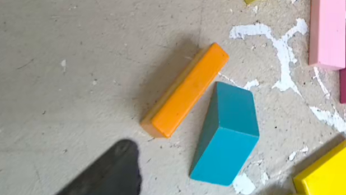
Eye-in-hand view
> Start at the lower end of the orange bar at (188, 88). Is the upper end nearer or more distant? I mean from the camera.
more distant
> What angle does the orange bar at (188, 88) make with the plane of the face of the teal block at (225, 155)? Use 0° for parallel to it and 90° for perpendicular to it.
41 degrees
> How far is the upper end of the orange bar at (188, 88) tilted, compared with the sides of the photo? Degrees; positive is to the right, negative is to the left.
39
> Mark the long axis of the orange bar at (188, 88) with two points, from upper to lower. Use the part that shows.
(221, 47) and (150, 134)
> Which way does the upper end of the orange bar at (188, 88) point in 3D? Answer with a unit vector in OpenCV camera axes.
x=0.64, y=-0.74, z=0.21
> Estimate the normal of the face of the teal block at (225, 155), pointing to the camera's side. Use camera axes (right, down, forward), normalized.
x=-0.05, y=0.62, z=-0.79
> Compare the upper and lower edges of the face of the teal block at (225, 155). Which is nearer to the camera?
the upper edge
